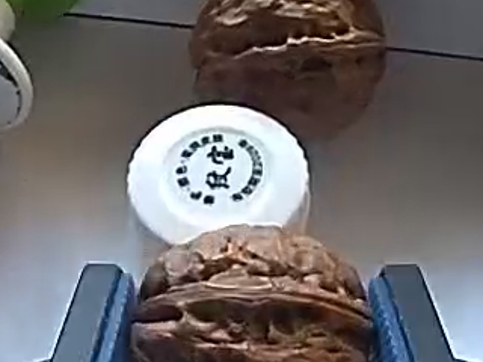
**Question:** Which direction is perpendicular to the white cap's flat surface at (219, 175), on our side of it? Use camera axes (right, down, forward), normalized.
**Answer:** (-0.08, -0.46, -0.88)

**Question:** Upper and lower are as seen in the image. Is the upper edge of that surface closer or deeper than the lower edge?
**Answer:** Deeper.

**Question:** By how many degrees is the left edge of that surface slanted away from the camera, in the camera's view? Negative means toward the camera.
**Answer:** 7

